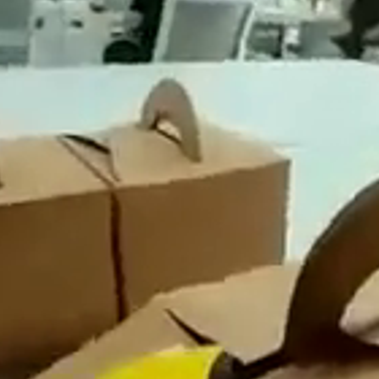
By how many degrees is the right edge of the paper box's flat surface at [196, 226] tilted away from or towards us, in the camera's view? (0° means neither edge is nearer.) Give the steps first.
Normal (right, down, forward): x=0.49, y=0.33, z=-0.81
Result: Away from us by 33 degrees.
